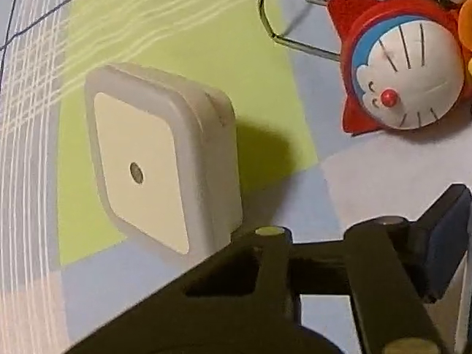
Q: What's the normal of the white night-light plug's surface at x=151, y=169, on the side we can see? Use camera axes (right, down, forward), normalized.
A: [-0.65, 0.35, -0.67]
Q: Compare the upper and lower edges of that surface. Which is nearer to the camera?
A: Upper
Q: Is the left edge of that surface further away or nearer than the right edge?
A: Further away
